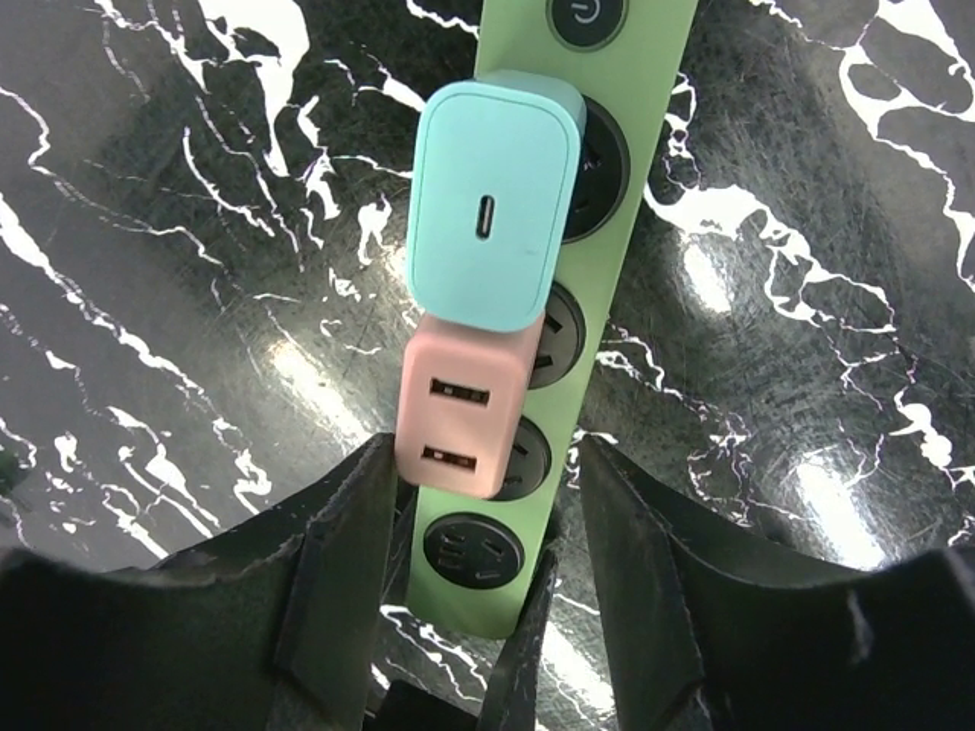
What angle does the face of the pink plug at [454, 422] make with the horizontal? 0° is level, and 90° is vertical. 4°.
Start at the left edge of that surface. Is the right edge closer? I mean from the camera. Yep.
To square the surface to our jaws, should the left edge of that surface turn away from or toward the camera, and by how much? Turn it 11° toward the camera.
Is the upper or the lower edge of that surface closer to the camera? Upper.
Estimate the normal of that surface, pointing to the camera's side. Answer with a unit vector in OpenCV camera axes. x=-0.20, y=0.43, z=-0.88
